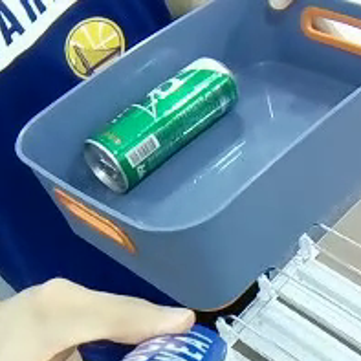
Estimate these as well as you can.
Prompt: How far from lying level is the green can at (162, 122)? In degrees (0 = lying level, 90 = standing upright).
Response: 3°

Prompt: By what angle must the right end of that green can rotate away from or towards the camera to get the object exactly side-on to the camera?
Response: turn it towards the camera by 25°

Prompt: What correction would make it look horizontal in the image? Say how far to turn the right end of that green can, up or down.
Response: turn it down by 37°

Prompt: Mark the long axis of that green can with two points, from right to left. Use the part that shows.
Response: (231, 73) and (95, 174)

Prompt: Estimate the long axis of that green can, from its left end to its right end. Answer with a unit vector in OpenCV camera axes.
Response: x=0.71, y=-0.59, z=0.38

